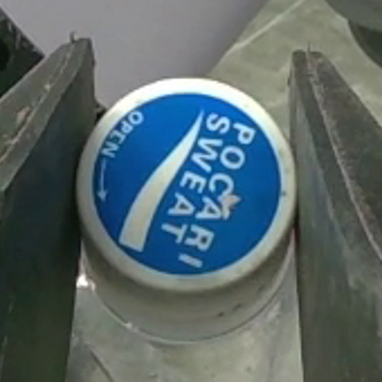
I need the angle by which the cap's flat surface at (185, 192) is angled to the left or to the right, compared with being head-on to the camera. 1° left
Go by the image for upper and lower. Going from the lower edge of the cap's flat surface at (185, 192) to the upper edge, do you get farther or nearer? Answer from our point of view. Farther
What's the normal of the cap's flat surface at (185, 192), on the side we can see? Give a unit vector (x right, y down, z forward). x=-0.01, y=-0.27, z=-0.96
